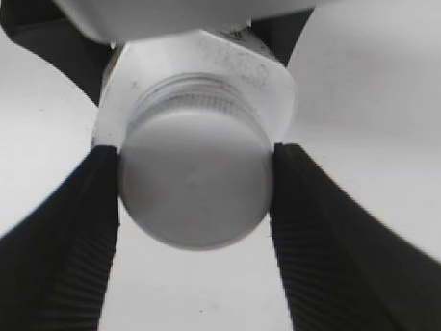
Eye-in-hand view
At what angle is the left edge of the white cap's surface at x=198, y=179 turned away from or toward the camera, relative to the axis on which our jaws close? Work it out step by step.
Normal (right, down, forward): [0.00, 0.37, -0.93]
Line between the fingertips: [1.00, -0.01, 0.07]
Result: away by 4 degrees
